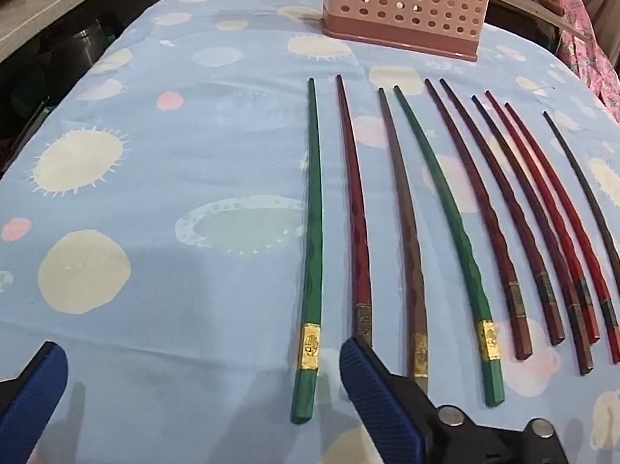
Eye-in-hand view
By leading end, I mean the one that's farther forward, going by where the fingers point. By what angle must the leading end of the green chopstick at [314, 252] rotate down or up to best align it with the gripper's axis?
turn it down by 38°
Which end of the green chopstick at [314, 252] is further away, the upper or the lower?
upper
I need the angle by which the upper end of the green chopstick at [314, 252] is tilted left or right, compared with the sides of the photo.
right by 2°
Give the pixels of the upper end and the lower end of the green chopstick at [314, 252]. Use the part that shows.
[310, 79] and [300, 424]
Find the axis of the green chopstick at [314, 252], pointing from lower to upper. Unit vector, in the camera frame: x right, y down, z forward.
(0.02, -0.78, 0.63)
